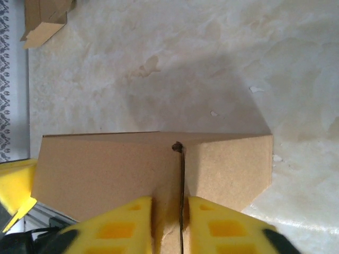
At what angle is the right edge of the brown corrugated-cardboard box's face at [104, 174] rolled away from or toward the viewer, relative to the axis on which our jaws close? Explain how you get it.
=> Normal (right, down, forward): [-0.62, -0.14, -0.77]
Line between the fingertips: [1.00, 0.00, 0.00]
Result: Toward by 38°.
